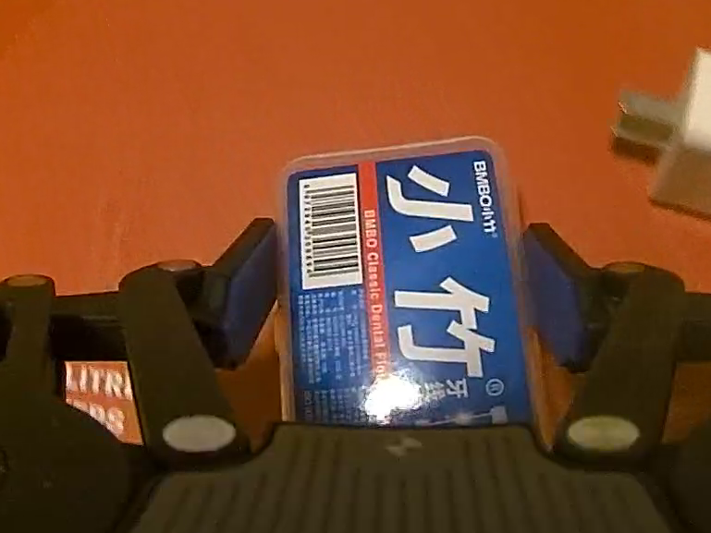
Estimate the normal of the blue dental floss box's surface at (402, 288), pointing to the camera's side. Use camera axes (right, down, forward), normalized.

x=-0.15, y=-0.30, z=-0.94

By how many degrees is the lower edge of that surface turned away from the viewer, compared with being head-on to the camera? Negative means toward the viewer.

-15

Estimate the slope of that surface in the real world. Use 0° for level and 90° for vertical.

4°

